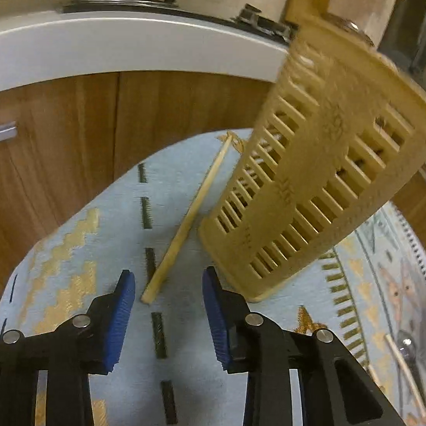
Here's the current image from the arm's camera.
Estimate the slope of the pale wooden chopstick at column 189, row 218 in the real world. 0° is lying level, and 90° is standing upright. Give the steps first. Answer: Ends: upper column 231, row 132; lower column 145, row 303
Axis, lower to upper (right, down, forward): (0.29, -0.69, 0.67)
Up: (0.35, -0.58, -0.73)
Result: 1 deg
